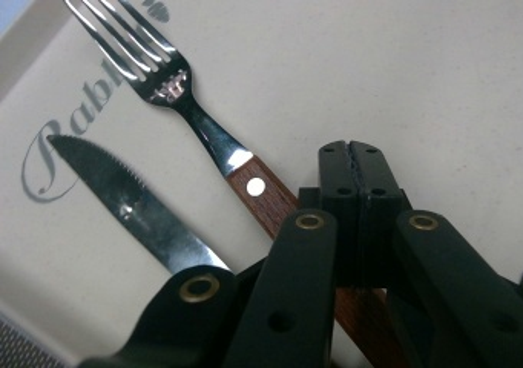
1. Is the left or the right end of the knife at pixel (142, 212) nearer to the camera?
the right end
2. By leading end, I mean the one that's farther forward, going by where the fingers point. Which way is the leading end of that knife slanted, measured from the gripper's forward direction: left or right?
left
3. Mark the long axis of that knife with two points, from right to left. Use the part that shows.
(213, 281) and (59, 131)
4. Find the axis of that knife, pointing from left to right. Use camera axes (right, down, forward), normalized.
[0.70, 0.55, -0.45]
